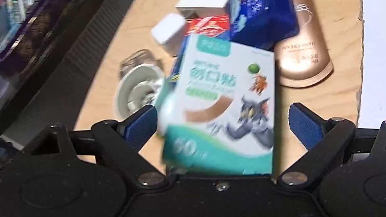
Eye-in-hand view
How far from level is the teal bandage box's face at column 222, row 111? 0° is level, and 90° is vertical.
38 degrees

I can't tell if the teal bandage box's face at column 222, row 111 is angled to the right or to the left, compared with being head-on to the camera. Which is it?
right

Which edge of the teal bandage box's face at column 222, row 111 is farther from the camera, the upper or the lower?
upper

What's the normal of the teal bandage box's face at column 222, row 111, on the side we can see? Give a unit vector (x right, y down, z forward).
(0.14, -0.37, -0.92)

